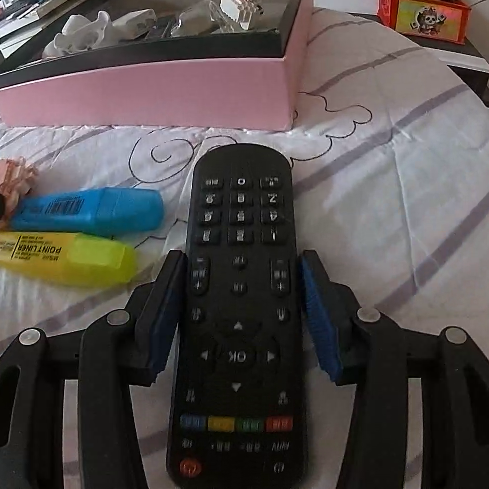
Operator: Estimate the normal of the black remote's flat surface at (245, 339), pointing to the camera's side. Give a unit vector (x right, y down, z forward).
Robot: x=0.01, y=-0.53, z=-0.85
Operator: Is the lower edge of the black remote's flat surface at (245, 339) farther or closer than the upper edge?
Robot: closer
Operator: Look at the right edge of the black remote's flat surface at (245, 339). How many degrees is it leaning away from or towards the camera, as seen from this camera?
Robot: away from the camera by 1 degree
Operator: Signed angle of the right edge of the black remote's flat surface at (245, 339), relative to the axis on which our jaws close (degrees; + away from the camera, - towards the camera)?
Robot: 0
